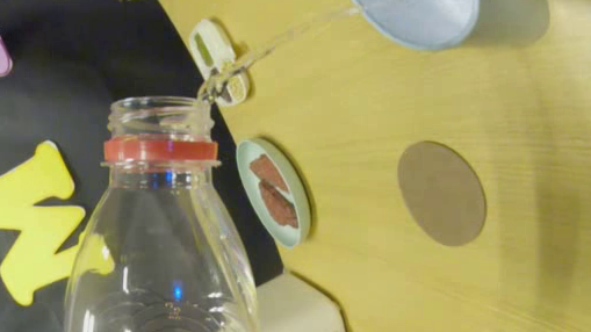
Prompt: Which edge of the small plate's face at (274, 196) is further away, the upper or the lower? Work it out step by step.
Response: Normal (right, down, forward): x=-0.81, y=0.31, z=-0.50
Result: The lower edge

